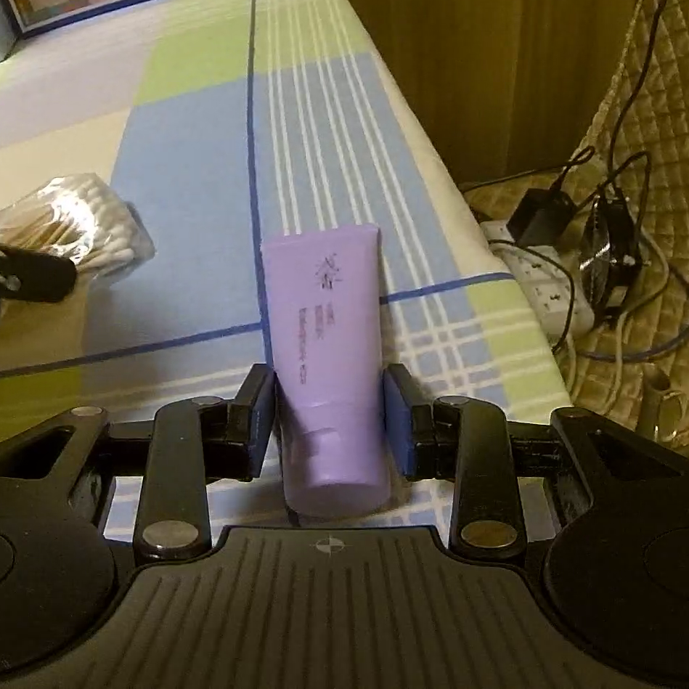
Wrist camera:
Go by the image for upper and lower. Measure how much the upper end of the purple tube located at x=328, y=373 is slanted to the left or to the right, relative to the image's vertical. Left by 5°
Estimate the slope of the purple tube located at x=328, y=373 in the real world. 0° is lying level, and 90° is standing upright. 3°
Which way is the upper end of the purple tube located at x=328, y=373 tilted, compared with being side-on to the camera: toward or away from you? Away
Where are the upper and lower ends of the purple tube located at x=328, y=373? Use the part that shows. x=317, y=227 and x=341, y=517
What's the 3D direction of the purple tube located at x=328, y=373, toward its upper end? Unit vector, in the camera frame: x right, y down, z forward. (-0.09, -0.88, 0.46)
